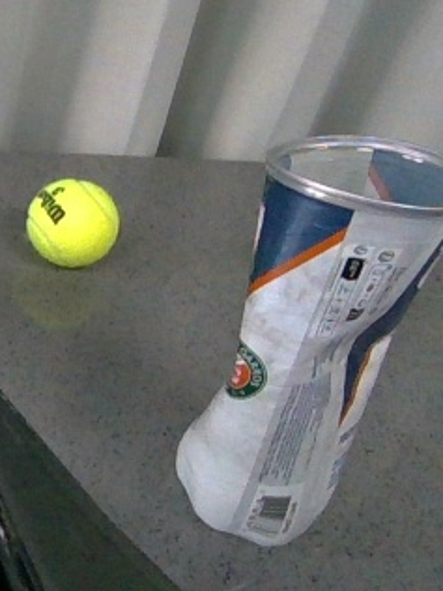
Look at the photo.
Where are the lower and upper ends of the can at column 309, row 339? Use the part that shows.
column 241, row 541 and column 377, row 137

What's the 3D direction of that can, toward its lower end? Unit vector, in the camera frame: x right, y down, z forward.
[-0.20, 0.81, 0.55]

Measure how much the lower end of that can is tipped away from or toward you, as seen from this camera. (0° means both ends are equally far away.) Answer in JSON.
{"direction": "away", "degrees": 37}

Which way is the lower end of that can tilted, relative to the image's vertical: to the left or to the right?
Left

